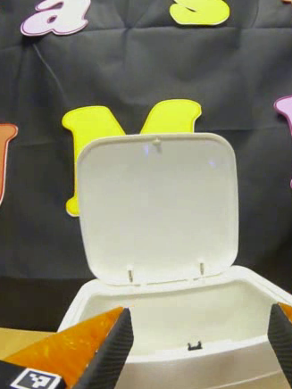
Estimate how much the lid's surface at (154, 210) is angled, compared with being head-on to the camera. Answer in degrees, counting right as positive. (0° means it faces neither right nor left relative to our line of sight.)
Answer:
4
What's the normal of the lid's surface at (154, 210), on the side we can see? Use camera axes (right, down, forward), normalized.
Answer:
(0.04, 0.05, -1.00)
